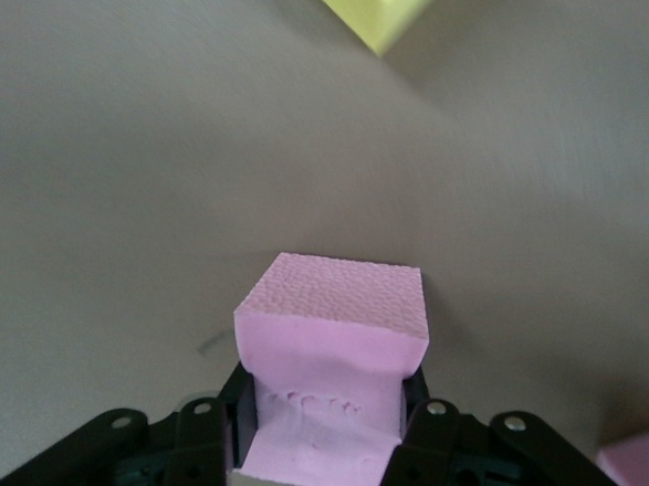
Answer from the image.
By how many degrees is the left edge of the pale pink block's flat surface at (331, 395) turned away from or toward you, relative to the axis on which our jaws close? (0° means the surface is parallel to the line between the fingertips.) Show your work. Normal (right, down, forward): (-0.13, 0.27, -0.95)
Line between the fingertips: (1.00, -0.02, -0.08)
Result: Away by 3 degrees.
